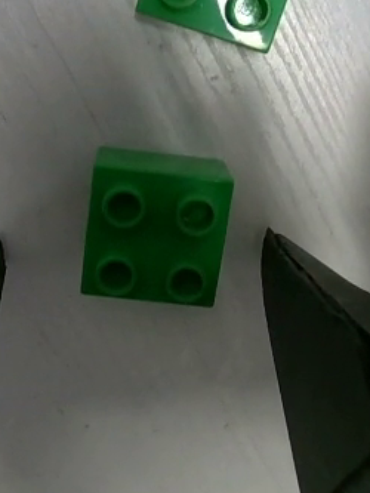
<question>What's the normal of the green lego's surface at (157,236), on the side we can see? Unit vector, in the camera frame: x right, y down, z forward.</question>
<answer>[0.08, 0.34, -0.94]</answer>
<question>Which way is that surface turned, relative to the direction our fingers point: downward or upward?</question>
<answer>Upward.</answer>
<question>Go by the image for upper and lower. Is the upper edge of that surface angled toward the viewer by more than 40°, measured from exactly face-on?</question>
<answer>Nope.</answer>
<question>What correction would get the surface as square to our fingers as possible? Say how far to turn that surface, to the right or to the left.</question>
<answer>Turn it 3° to the left.</answer>
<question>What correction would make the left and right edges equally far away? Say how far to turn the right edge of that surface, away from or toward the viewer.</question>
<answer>Turn it 2° toward the viewer.</answer>
